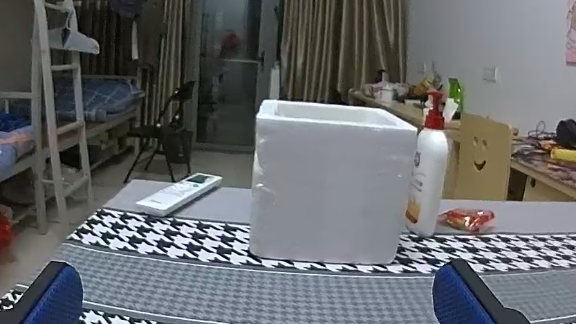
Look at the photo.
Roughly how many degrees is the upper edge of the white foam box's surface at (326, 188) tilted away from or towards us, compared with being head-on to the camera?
18° towards
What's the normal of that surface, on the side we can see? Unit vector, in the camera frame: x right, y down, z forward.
[0.02, 0.25, -0.97]
